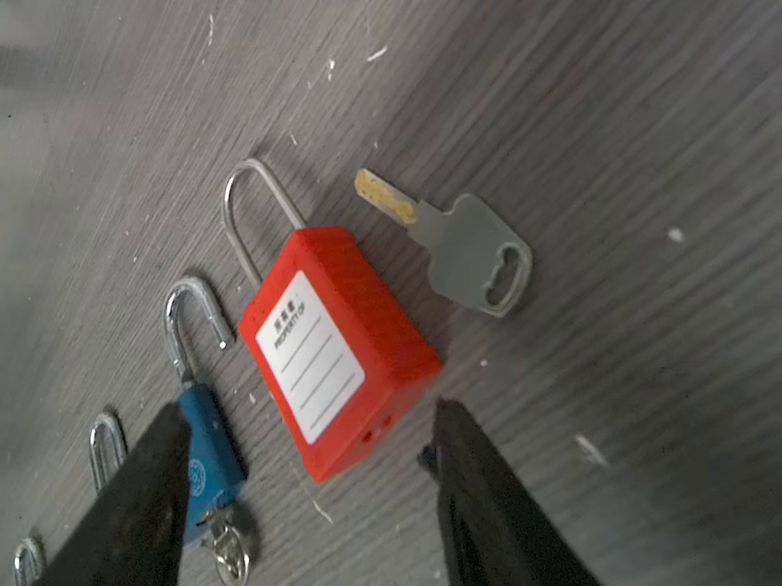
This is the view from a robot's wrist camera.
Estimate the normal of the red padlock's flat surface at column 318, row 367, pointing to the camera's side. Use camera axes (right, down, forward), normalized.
[-0.61, 0.12, -0.79]

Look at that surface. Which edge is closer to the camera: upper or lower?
upper

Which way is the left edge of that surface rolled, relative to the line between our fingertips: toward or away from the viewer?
away

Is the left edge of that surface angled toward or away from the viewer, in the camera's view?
away

